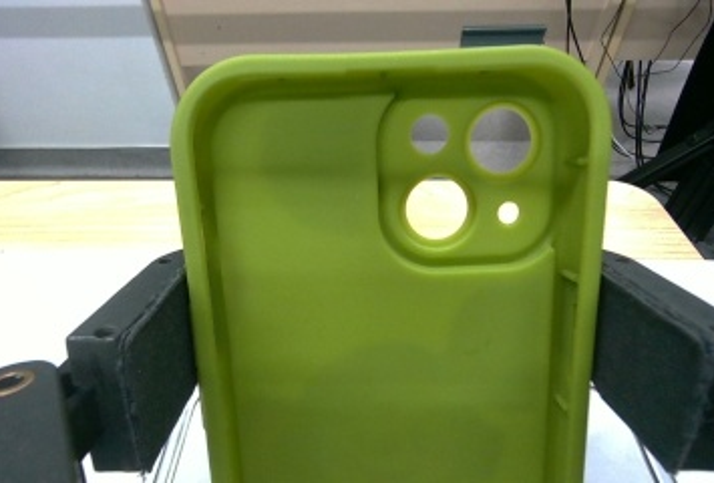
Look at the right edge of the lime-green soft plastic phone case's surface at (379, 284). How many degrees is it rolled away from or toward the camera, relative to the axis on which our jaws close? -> toward by 1°
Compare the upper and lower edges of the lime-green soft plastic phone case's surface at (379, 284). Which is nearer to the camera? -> upper
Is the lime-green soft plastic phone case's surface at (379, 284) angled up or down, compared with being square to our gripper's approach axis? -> up
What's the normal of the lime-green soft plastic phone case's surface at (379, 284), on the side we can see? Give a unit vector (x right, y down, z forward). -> x=0.00, y=0.15, z=-0.99
